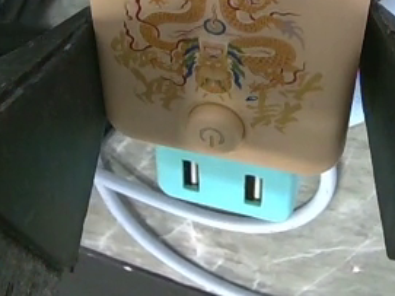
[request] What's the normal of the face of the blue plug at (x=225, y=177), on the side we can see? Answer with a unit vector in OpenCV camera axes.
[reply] [-0.23, 0.81, -0.54]
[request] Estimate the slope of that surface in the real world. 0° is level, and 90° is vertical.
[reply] 8 degrees
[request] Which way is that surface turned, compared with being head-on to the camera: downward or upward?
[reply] downward
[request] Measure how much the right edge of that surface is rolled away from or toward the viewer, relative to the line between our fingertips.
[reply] 9 degrees toward the viewer
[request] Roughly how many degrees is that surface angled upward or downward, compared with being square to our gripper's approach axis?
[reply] 14 degrees upward
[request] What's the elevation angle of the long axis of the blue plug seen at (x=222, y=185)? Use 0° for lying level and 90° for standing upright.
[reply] 4 degrees
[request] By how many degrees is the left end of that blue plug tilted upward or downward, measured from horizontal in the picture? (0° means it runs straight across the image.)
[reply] 14 degrees upward
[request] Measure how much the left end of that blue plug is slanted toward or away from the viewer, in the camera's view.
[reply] 5 degrees away from the viewer
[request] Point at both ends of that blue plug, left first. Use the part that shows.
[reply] (x=151, y=167) and (x=294, y=203)
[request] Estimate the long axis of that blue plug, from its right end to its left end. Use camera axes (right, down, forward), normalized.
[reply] [-0.96, -0.24, 0.14]
